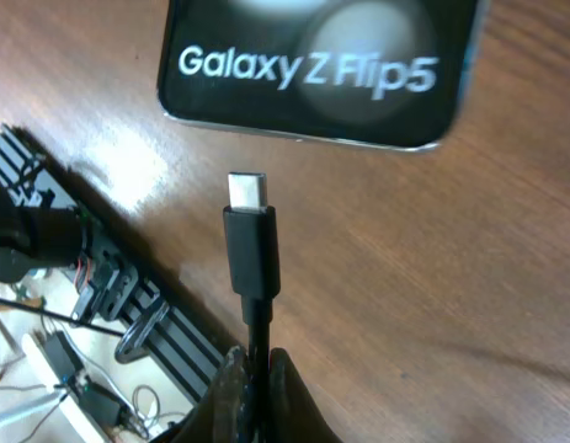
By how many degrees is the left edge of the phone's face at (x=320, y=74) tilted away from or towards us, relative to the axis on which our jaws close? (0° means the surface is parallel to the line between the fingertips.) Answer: 21 degrees away from us.
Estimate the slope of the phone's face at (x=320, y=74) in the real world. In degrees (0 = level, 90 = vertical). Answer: 6 degrees.
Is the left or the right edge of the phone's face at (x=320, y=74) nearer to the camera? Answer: The right edge.
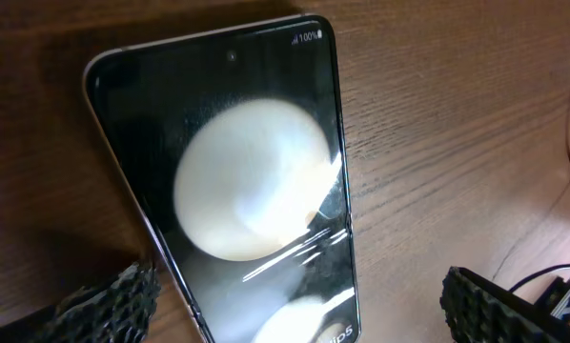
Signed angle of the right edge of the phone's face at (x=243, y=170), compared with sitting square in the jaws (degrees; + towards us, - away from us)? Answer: -34
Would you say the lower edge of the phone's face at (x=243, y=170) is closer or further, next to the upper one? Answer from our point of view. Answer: Further.
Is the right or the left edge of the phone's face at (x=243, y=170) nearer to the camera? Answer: The left edge.
